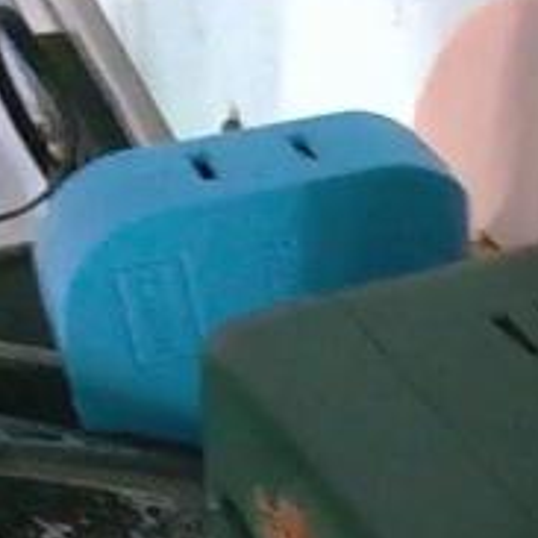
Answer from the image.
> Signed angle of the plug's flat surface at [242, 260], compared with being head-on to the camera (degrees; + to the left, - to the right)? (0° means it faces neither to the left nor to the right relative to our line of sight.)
-17
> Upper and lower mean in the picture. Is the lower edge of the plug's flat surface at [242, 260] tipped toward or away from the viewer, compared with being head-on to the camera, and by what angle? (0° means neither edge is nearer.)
away by 27 degrees
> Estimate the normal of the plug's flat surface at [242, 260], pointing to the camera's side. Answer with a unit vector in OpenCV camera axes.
(0.29, 0.44, -0.85)
